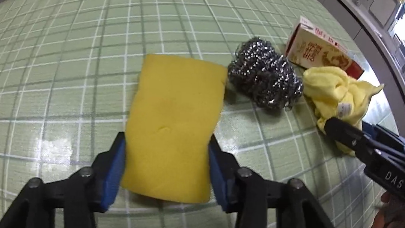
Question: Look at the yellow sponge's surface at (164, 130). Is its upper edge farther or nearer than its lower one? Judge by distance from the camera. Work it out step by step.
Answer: Normal (right, down, forward): [0.16, -0.37, -0.92]
Result: farther

